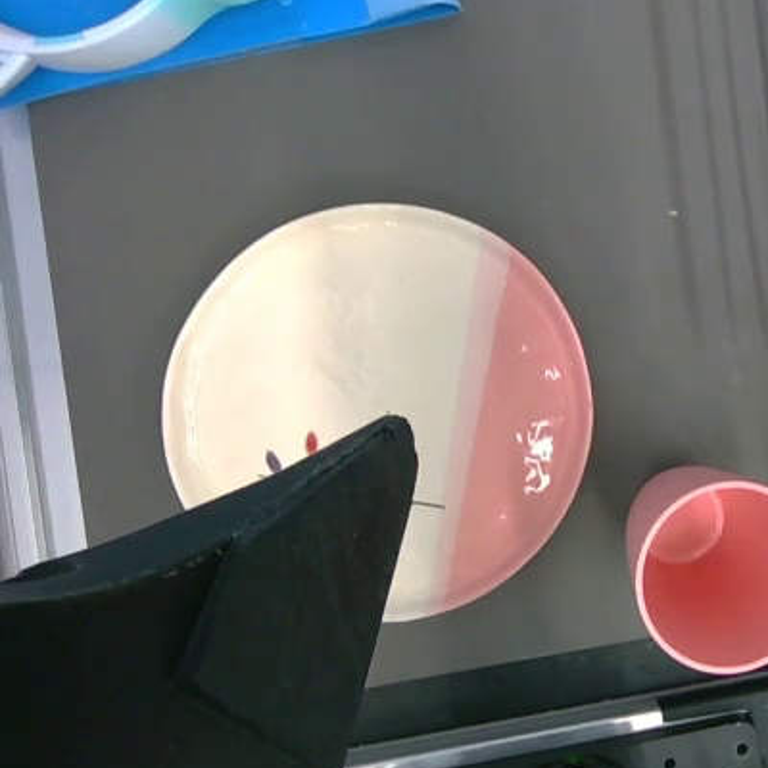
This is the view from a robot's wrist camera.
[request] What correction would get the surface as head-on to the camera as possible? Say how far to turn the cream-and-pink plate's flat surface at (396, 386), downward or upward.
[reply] Turn it 4° upward.
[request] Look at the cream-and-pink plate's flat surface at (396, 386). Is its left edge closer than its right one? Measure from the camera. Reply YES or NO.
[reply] NO
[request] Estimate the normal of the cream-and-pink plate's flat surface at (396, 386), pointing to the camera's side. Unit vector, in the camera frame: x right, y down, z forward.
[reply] [-0.17, 0.07, -0.98]
